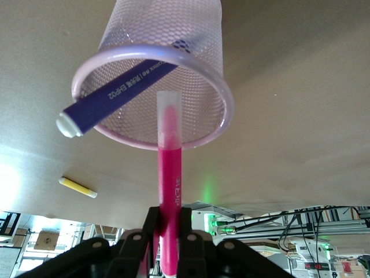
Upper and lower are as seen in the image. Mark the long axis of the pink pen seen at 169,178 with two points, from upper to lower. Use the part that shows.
170,91 and 168,277
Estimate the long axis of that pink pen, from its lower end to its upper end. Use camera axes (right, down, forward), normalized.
[0.02, -0.98, -0.20]
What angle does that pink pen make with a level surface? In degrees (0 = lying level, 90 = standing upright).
48 deg
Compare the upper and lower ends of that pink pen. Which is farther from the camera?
lower
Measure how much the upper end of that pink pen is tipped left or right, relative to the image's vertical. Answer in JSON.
{"direction": "none", "degrees": 0}
